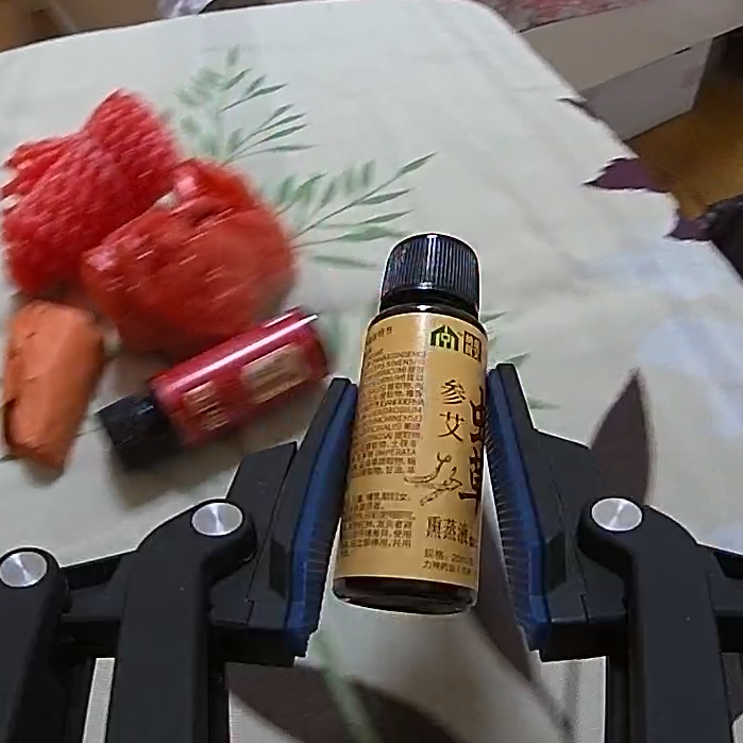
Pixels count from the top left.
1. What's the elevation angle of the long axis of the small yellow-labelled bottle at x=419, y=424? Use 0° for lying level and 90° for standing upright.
12°.
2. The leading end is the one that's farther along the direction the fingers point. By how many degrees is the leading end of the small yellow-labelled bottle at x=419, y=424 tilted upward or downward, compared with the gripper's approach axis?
38° upward.
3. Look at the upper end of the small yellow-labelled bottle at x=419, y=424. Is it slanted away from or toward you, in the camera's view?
Away from me.
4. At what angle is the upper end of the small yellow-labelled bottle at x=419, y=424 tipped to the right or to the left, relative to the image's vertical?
6° to the right.
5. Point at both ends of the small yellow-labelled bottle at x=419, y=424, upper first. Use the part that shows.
x=438, y=234 and x=399, y=612
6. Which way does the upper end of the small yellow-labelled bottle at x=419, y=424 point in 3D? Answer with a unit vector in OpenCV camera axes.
(0.13, -0.91, 0.40)
